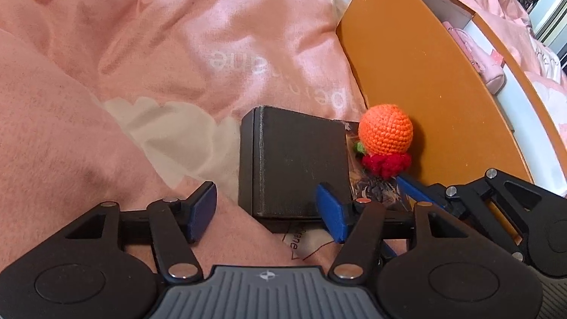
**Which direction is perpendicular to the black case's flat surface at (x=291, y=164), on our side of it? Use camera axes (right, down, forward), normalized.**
x=0.46, y=-0.26, z=-0.85

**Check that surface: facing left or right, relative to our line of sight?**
Right.

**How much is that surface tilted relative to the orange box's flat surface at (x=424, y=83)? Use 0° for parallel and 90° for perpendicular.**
82°.

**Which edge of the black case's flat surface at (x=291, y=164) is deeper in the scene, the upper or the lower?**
Upper.

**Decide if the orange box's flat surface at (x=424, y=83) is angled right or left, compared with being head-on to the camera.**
Left.

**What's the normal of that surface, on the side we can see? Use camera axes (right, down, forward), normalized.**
x=-0.94, y=-0.02, z=-0.34

